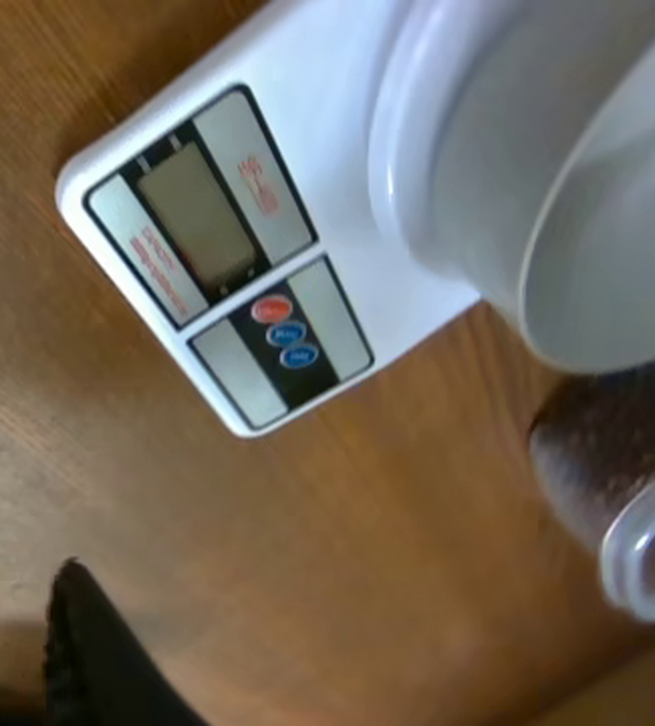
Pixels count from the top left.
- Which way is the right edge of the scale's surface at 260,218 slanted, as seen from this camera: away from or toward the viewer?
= Away.
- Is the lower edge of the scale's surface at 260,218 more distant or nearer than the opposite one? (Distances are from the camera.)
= More distant.
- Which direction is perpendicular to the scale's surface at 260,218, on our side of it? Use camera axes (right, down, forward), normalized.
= x=0.48, y=0.62, z=-0.62
